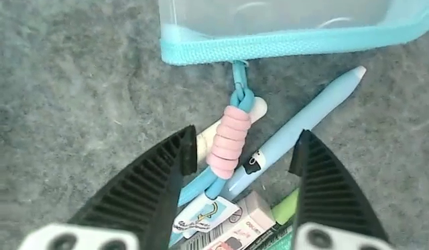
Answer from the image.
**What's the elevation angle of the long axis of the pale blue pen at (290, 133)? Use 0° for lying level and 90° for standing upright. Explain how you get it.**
Ends: left (222, 197); right (362, 66)
Axis, right to left (right, down, forward): (-0.71, 0.68, 0.19)
Up: (0.03, 0.39, -0.92)
Result: 4 deg.

